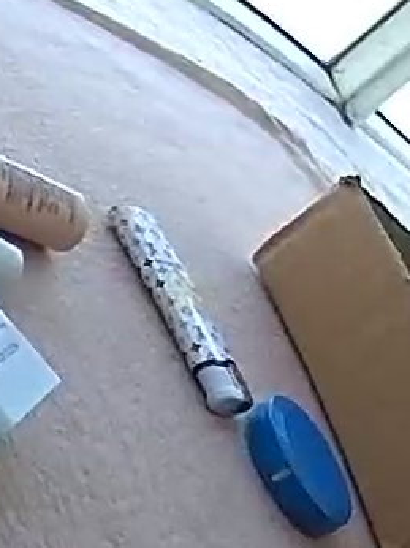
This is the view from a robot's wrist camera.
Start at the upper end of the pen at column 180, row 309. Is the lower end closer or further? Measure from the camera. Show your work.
Ends: lower column 233, row 419; upper column 122, row 203
Axis, upper to lower (right, down, forward): x=0.42, y=0.79, z=-0.45
Result: closer
